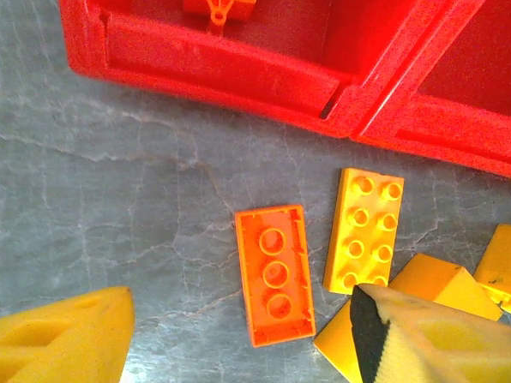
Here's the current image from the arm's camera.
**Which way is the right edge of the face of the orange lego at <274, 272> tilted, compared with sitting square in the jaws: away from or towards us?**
Away.

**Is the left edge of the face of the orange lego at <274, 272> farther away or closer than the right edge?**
Closer.

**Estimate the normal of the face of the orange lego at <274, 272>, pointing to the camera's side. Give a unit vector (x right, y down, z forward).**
(0.24, 0.03, -0.97)

